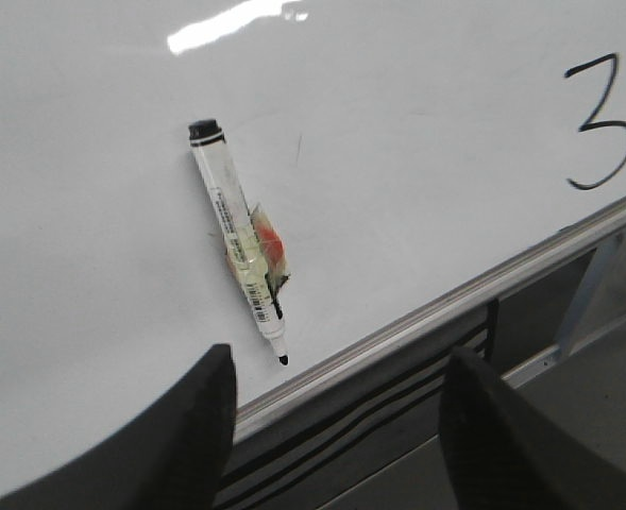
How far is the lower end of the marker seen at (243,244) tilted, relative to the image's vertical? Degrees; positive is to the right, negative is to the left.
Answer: 19
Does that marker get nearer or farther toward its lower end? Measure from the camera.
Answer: farther
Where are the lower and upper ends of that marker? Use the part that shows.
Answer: (284,365) and (200,120)
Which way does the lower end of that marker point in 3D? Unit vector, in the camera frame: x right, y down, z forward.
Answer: (0.25, 0.87, 0.43)
